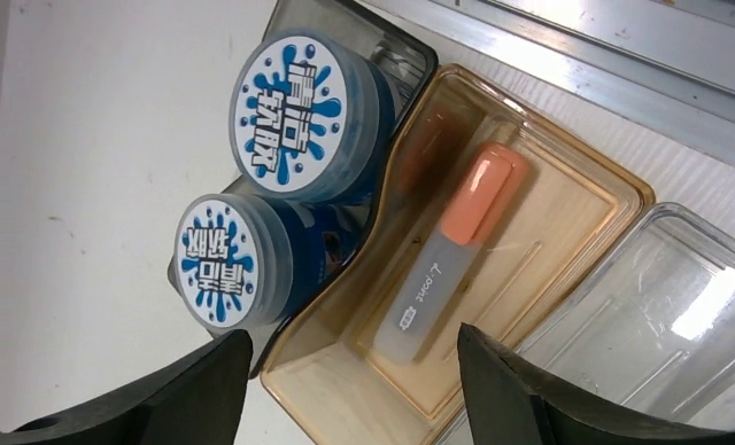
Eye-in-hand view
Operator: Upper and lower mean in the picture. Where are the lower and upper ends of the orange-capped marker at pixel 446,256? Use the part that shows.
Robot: 386,358 and 509,148
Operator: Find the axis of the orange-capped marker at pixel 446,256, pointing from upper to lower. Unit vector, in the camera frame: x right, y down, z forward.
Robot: (-0.40, 0.85, 0.35)
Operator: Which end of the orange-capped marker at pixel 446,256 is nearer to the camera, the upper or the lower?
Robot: Upper.
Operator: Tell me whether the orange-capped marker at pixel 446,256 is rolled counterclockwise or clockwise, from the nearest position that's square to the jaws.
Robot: CW.
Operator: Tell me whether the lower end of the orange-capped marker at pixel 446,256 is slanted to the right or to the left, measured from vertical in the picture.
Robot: Left.
